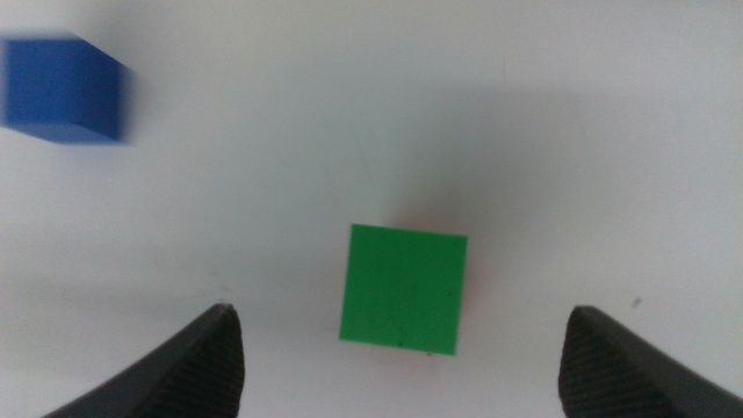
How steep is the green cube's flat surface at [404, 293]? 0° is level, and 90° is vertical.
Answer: 3°
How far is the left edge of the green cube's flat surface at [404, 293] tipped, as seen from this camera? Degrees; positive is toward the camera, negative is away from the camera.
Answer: -2
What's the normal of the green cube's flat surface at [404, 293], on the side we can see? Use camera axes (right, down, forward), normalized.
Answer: (-0.10, -0.14, -0.99)
